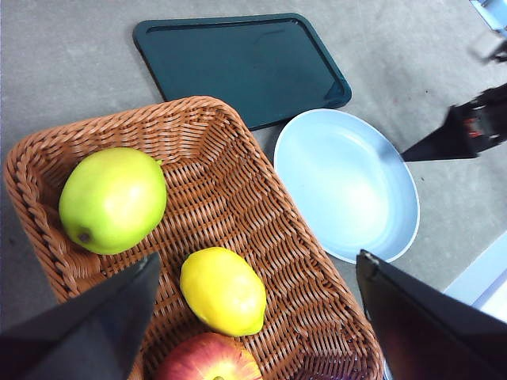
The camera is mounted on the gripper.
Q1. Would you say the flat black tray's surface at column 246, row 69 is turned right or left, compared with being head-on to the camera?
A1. right

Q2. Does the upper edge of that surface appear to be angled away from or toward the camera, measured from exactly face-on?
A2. away

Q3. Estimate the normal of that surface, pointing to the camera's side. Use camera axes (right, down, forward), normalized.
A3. [0.38, -0.40, -0.83]

